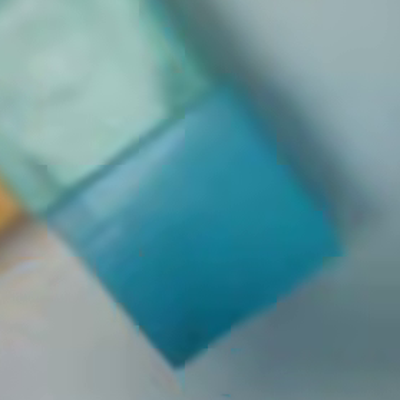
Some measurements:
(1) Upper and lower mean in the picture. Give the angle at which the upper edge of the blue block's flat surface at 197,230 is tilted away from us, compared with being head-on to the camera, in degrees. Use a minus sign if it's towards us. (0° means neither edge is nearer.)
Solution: -12
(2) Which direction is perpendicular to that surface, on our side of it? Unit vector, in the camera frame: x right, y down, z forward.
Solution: (-0.04, 0.17, -0.98)
